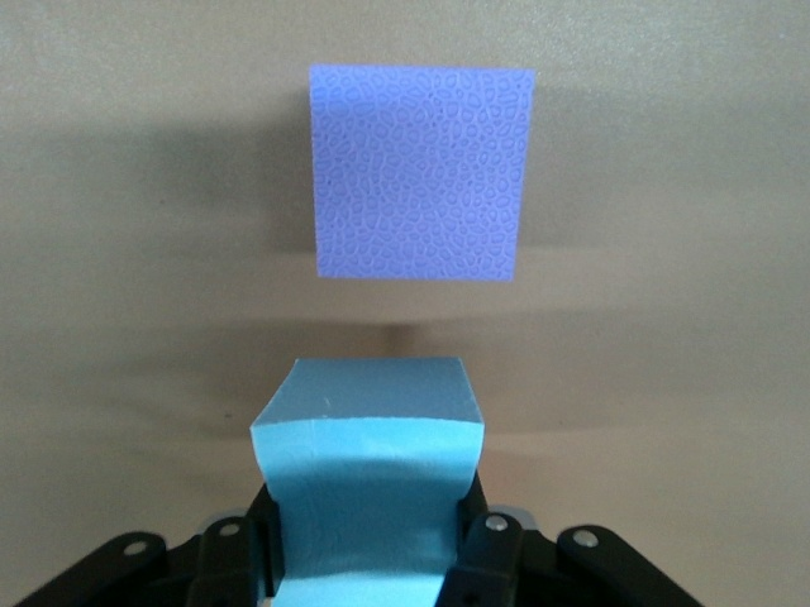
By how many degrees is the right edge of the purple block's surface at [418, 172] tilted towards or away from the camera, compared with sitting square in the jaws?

towards the camera by 1°

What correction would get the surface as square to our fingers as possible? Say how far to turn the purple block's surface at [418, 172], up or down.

turn it up by 15°

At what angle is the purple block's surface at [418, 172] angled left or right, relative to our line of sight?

right by 1°

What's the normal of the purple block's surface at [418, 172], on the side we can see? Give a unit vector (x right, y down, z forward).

[-0.01, 0.37, -0.93]

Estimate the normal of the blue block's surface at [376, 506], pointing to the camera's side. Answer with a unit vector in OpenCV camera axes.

[0.03, 0.20, -0.98]

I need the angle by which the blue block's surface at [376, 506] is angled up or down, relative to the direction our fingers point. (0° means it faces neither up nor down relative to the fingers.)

down by 5°

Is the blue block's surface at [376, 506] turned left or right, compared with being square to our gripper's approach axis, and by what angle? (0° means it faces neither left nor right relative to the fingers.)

right by 2°

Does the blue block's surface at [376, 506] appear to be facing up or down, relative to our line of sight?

down

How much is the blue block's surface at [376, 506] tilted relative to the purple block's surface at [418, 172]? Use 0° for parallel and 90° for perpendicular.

10°

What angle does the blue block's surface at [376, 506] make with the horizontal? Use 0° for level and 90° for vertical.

11°

